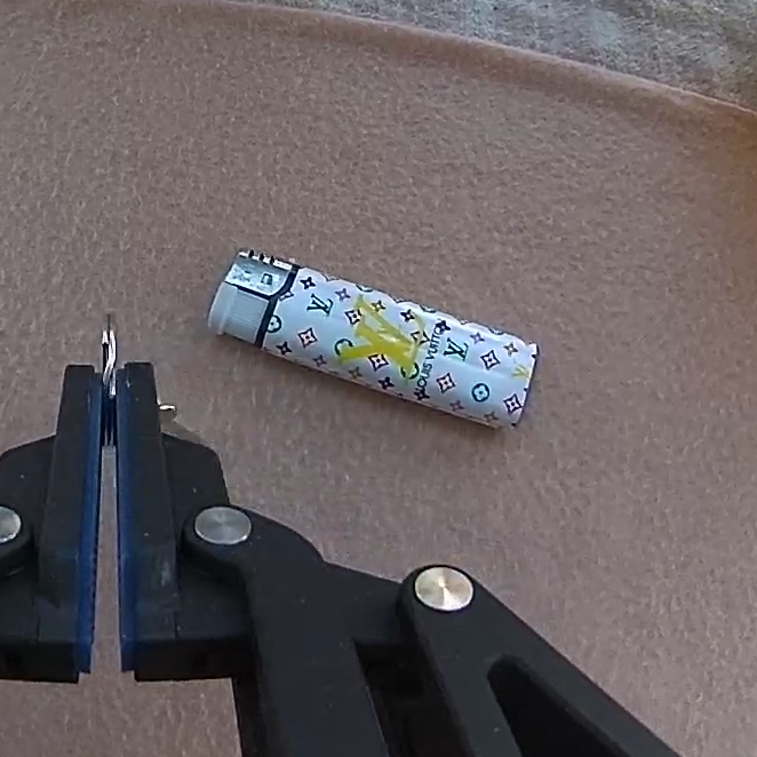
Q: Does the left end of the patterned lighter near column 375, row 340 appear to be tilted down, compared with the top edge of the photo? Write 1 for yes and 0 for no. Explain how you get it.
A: Ends: left column 219, row 281; right column 530, row 396
Result: 0
